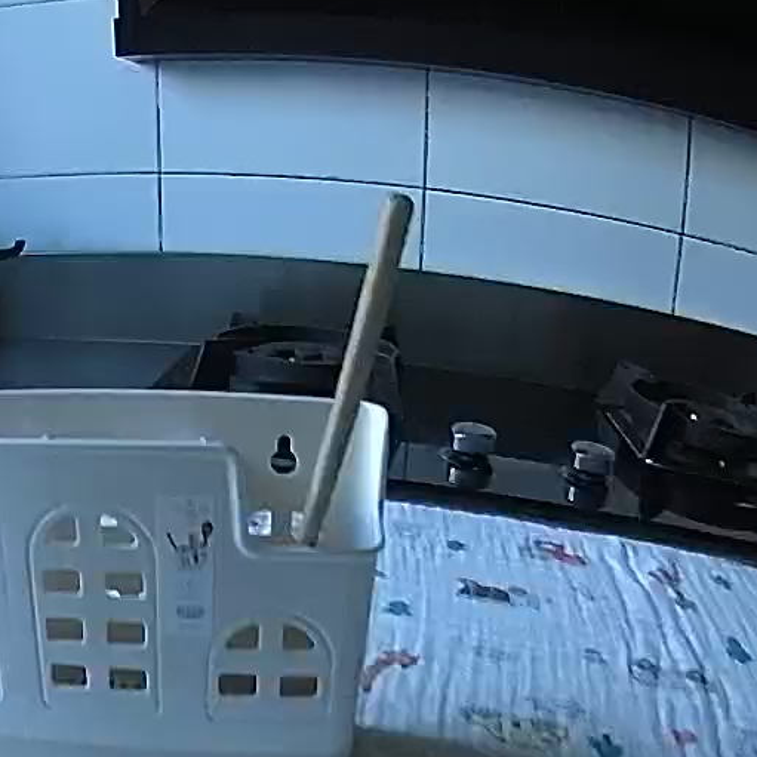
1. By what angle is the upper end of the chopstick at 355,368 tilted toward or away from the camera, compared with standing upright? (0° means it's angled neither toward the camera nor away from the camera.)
26 deg toward the camera
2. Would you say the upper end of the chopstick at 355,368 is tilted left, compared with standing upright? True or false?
false
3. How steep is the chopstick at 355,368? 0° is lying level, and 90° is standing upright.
62 deg
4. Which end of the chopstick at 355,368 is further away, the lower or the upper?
the lower end
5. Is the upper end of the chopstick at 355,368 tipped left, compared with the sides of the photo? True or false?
false
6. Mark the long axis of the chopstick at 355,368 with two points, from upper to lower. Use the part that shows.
402,193 and 304,545
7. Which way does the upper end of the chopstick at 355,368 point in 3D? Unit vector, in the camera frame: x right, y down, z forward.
x=0.24, y=-0.75, z=-0.61
